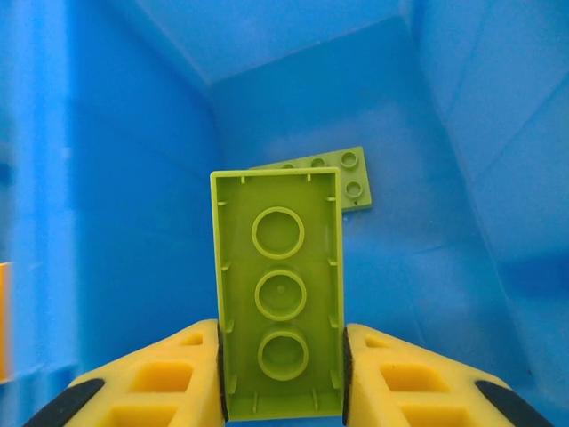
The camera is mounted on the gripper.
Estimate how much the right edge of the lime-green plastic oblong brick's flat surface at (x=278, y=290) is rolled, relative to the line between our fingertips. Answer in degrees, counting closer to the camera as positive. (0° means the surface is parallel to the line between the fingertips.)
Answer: -1
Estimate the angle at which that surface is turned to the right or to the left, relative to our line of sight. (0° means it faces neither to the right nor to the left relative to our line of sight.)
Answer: 1° left
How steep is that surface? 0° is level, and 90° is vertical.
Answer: 20°
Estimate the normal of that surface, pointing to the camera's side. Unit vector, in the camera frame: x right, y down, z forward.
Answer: (0.00, 0.02, -1.00)
